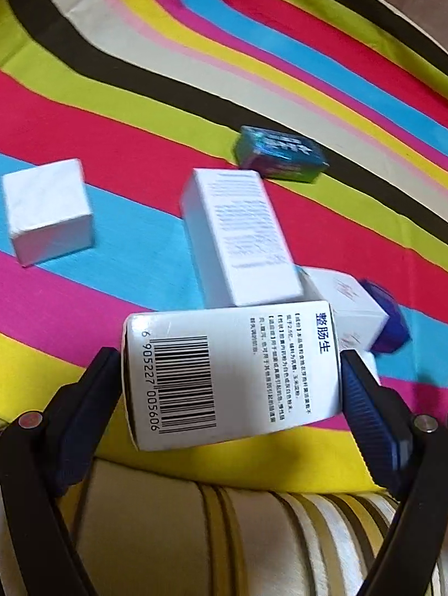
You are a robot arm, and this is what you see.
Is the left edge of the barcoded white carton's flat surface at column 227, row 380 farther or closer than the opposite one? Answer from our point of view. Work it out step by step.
Normal (right, down, forward): (0.23, -0.20, -0.95)
Result: closer
